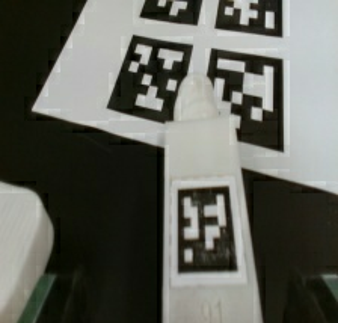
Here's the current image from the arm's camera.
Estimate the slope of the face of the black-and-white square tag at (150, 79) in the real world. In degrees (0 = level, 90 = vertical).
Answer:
0 degrees.
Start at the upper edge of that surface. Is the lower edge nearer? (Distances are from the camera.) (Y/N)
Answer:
Y
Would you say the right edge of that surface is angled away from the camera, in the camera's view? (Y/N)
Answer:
N
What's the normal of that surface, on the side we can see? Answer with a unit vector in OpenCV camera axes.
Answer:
x=-0.08, y=-0.65, z=-0.75
